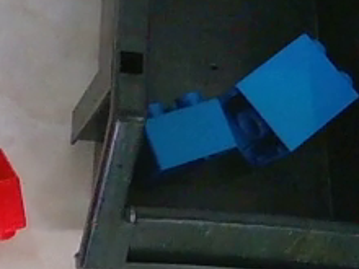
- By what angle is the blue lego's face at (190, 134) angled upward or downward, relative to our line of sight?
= 14° up.
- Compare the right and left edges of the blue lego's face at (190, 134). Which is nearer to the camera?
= Left.
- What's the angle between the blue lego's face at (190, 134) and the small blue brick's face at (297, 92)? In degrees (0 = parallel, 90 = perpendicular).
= 3°.
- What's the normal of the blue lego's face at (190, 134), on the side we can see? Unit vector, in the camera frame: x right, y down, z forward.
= (0.33, -0.23, -0.92)
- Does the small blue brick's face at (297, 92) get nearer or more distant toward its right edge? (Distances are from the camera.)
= More distant.
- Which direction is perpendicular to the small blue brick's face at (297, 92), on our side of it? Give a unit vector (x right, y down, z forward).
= (0.31, -0.28, -0.91)
